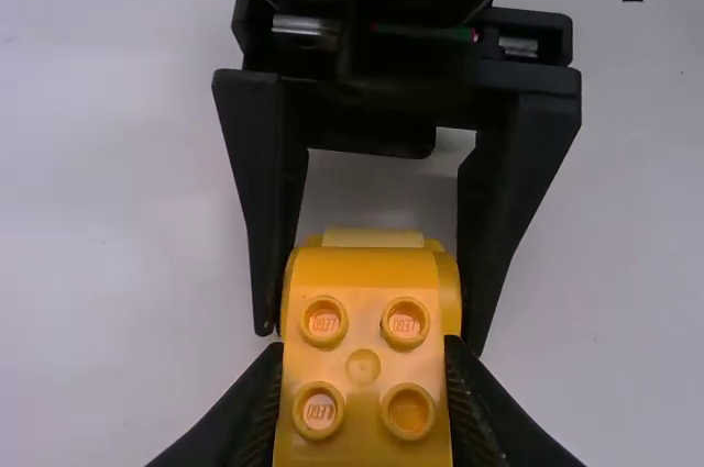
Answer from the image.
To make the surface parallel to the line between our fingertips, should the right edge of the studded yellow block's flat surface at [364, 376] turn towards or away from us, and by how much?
0 degrees
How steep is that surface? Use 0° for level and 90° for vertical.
5 degrees
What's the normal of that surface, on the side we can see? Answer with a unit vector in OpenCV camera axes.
(-0.02, -0.40, -0.92)
